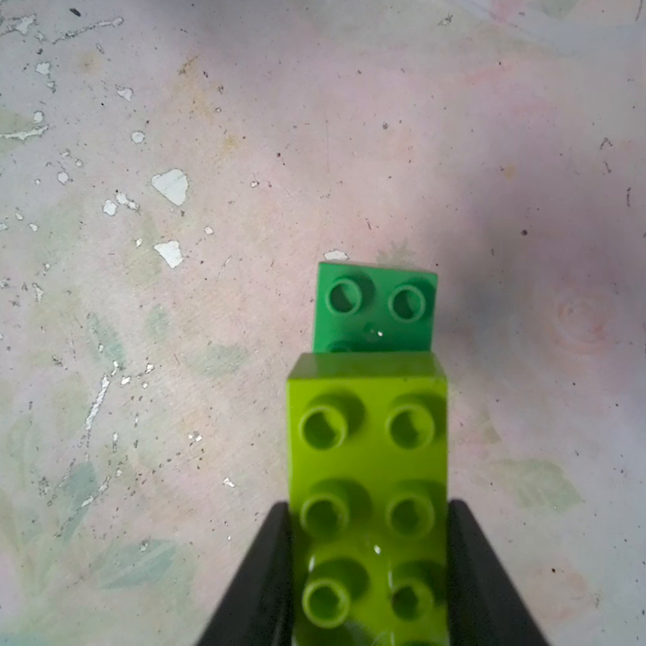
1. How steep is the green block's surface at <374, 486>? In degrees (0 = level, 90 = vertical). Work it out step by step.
Normal (right, down, forward): [-0.09, 0.10, -0.99]
Up: [-0.09, 0.15, -0.98]
Result: 3°
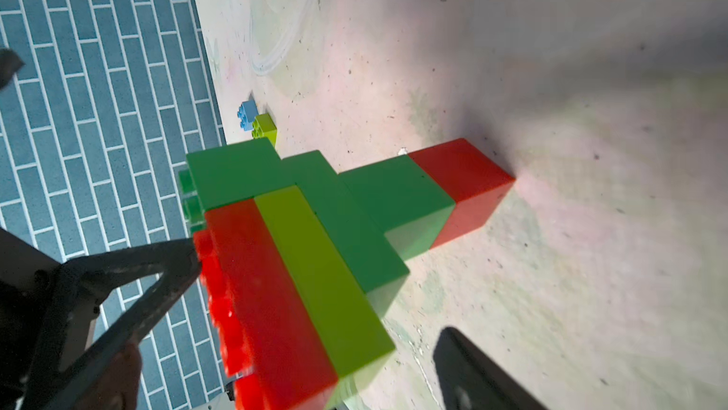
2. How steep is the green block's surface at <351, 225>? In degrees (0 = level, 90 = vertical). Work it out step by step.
Normal (right, down, forward): [0.30, -0.60, -0.74]
Up: [-0.80, 0.28, -0.53]
Result: 89°
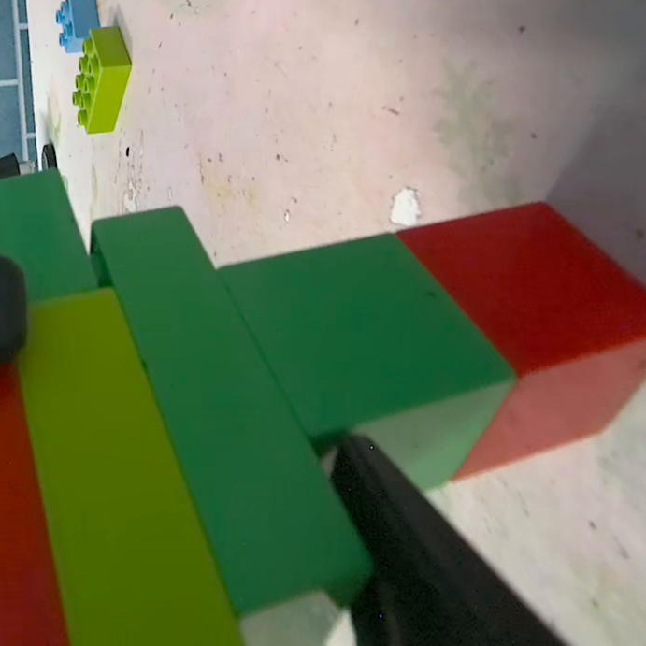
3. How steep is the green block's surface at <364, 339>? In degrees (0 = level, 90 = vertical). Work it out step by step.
Normal (right, down, forward): [0.30, -0.62, -0.72]
Up: [-0.82, 0.20, -0.54]
Result: 89°
